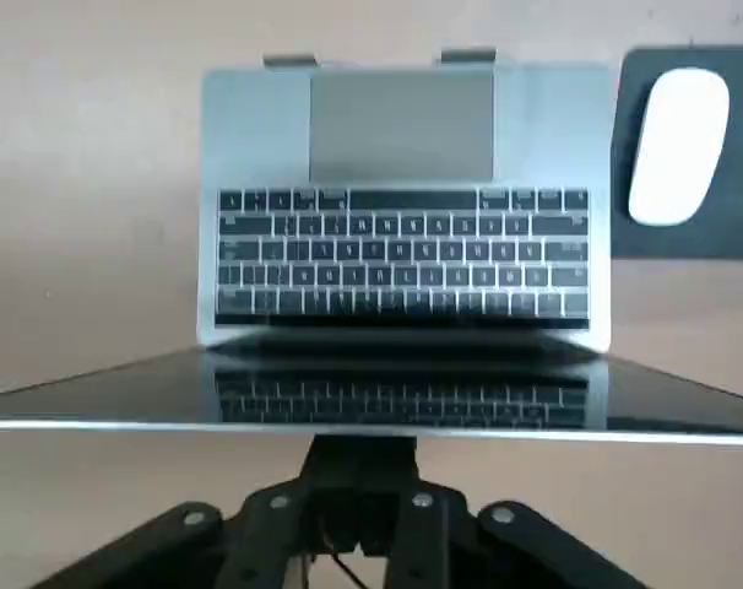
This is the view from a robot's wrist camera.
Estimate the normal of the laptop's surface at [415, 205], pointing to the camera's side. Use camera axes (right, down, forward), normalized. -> x=-0.12, y=0.00, z=-0.99
